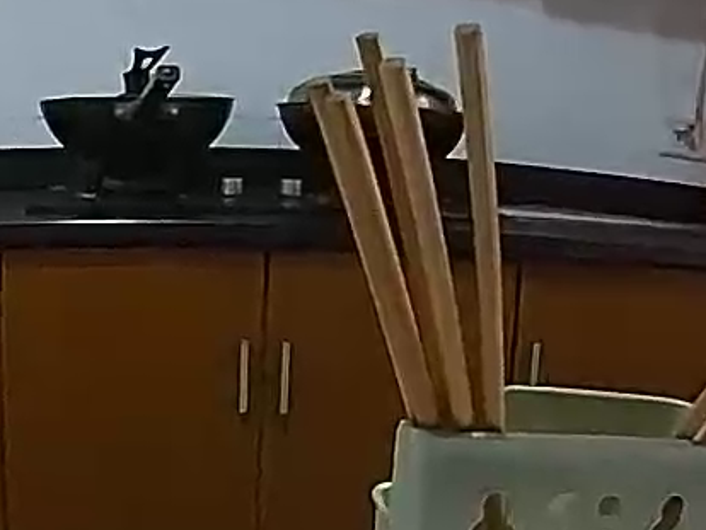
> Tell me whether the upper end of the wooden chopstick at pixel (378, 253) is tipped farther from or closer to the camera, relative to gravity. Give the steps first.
Ends: upper (325, 80); lower (426, 429)
Axis, lower to upper (right, down, forward): (-0.25, -0.86, -0.44)
Up: (0.07, -0.99, -0.10)
Result: Closer to the camera.
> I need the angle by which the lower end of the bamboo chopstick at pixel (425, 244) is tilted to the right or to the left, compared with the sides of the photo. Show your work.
Ends: lower (461, 429); upper (384, 60)
Result: To the right by 12°.
